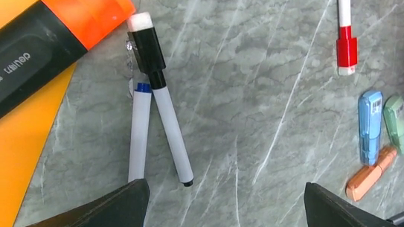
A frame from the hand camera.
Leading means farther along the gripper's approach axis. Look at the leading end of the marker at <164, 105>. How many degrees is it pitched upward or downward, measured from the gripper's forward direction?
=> Upward by 71°.
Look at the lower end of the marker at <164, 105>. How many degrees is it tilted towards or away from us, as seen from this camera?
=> Away from us by 20°.
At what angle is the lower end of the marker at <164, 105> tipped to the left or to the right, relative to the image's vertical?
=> To the right by 17°.
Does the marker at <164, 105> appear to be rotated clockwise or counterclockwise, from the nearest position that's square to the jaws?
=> Counterclockwise.
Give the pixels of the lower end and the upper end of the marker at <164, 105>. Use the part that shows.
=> <189, 186> and <136, 14>
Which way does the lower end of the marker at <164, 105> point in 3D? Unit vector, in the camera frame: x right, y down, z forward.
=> x=0.21, y=0.90, z=0.37
